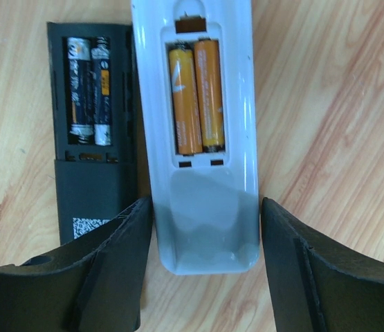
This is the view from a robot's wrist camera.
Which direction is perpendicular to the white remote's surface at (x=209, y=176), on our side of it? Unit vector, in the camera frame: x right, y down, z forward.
(-0.08, 0.20, -0.98)
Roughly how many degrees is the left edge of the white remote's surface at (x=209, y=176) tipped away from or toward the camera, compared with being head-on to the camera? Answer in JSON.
{"direction": "away", "degrees": 2}
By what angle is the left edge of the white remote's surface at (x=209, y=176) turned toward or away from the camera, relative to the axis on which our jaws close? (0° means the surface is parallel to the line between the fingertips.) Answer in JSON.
{"direction": "away", "degrees": 2}
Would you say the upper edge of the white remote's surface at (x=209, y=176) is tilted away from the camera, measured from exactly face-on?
no
